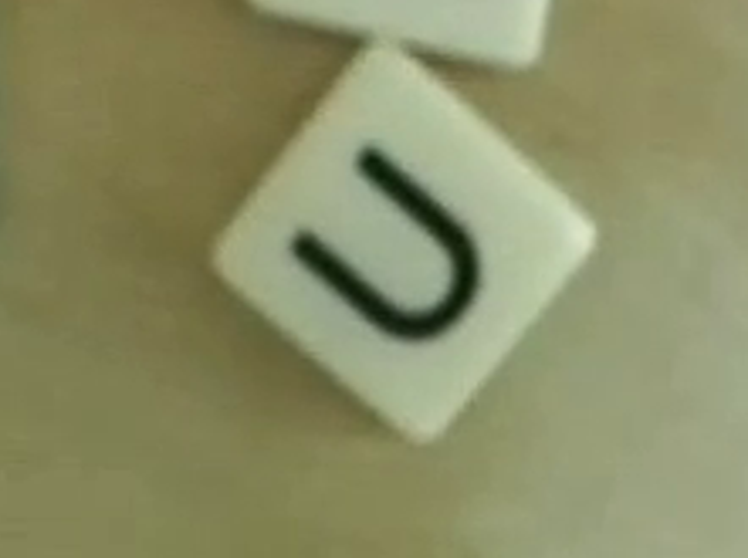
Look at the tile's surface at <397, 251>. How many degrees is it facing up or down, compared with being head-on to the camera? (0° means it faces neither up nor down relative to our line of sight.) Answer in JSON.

{"direction": "down", "degrees": 6}

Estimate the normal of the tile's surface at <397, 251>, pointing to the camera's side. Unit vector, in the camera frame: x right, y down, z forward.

(-0.13, 0.12, -0.98)

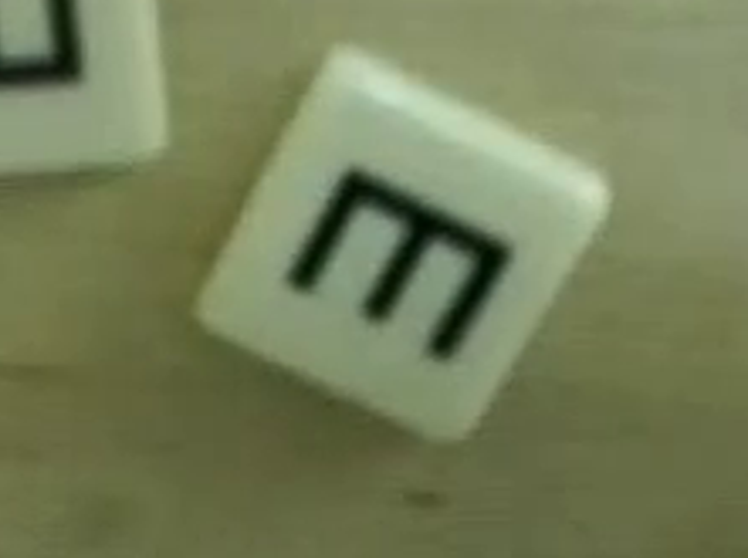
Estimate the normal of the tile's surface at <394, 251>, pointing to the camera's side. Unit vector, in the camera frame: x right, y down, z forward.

(0.01, 0.36, -0.93)

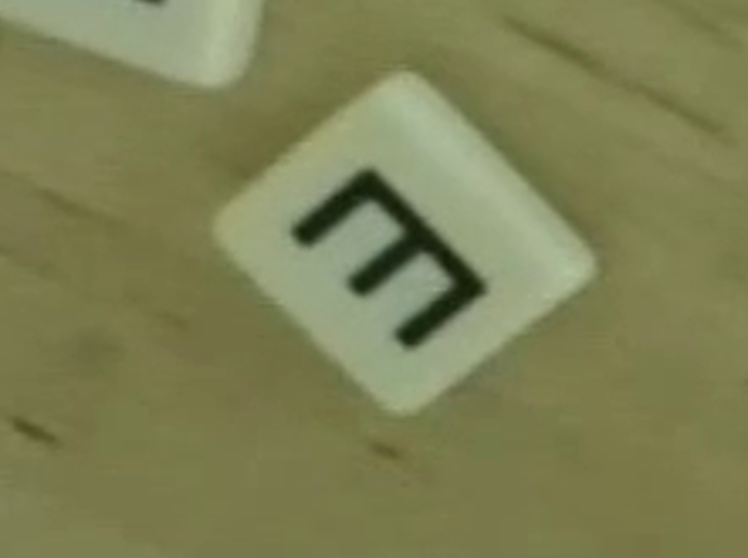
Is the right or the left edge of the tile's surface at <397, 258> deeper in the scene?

left

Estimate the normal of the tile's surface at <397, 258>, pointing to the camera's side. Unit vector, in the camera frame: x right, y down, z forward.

(-0.45, 0.36, -0.82)

